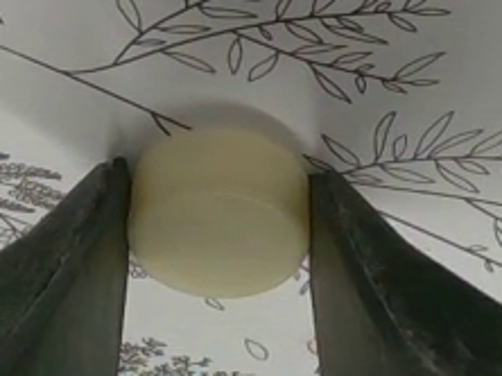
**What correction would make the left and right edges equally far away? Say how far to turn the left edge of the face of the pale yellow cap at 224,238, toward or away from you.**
Turn it toward me by 3 degrees

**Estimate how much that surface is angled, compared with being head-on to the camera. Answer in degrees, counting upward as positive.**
-46

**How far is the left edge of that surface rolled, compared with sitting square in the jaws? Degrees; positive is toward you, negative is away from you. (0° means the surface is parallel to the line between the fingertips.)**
-2

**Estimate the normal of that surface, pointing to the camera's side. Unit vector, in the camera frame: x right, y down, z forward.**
[-0.01, 0.68, -0.73]

